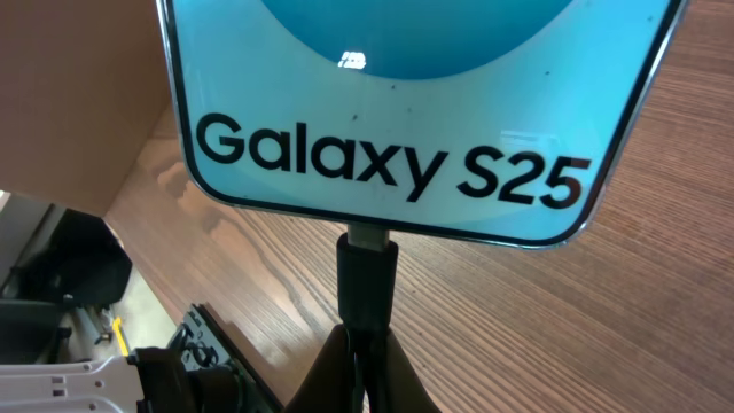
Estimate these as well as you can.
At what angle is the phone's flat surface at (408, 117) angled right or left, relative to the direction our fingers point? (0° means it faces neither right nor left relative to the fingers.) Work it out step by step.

Normal (right, down, forward): [-0.14, 0.46, -0.88]
Fingers: [0.00, -0.42, 0.91]
Result: Left by 8°.

